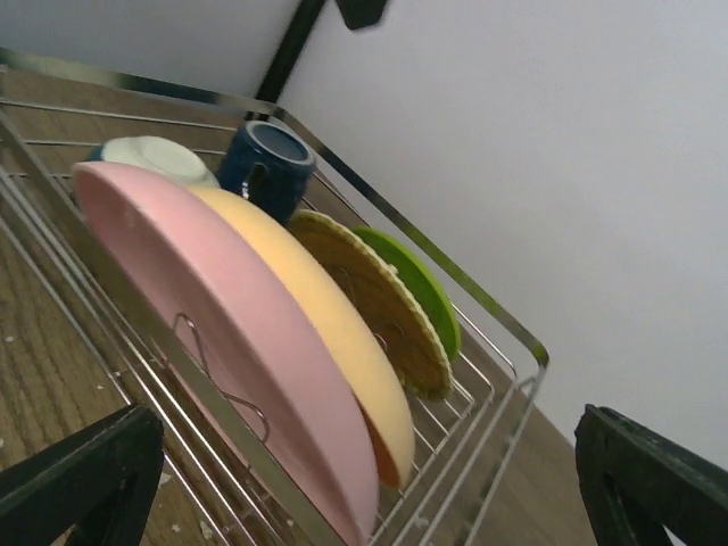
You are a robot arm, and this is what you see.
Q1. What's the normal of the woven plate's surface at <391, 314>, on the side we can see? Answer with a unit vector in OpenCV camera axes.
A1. [-0.69, 0.56, -0.46]

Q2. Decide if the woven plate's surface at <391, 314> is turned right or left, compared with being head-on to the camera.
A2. left

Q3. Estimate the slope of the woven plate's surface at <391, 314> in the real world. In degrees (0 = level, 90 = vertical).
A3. 57 deg

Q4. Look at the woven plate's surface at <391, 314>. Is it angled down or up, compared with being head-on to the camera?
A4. down

